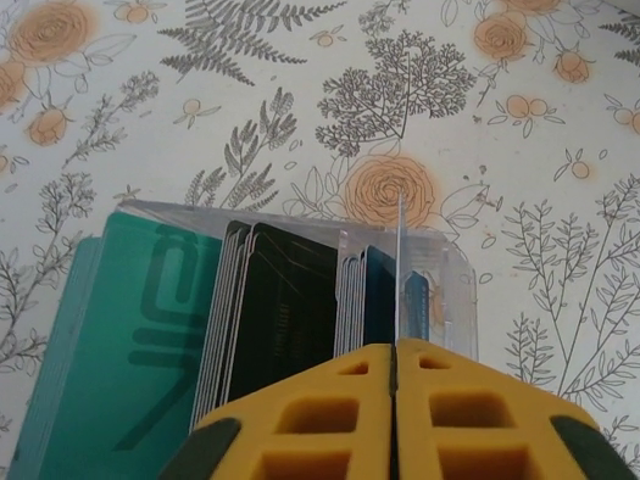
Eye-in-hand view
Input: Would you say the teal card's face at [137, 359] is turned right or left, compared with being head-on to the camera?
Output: Right.
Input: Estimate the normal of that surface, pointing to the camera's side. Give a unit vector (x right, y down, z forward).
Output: (0.60, -0.19, -0.78)
